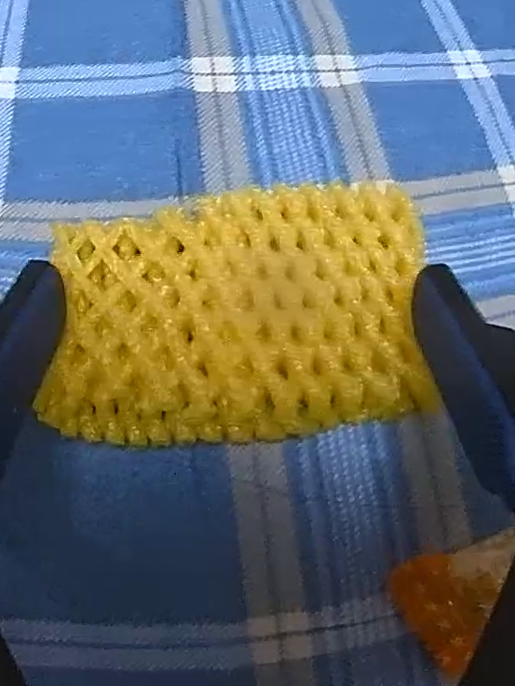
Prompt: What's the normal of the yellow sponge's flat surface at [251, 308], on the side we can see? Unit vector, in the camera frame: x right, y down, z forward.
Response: [0.08, -0.27, -0.96]

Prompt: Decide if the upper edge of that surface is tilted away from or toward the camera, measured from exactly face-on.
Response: away

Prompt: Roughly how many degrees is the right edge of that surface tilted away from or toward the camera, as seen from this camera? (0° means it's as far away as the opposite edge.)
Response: 4° away

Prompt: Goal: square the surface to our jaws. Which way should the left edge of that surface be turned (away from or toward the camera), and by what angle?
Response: turn it 3° away from the camera

